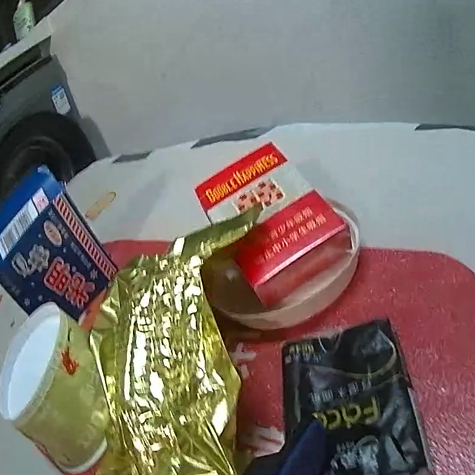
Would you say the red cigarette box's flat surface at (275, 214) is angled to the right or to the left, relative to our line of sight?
Left

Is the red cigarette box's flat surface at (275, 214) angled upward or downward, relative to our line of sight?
Up

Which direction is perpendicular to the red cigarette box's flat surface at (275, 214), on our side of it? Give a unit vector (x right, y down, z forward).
(-0.35, -0.56, -0.75)

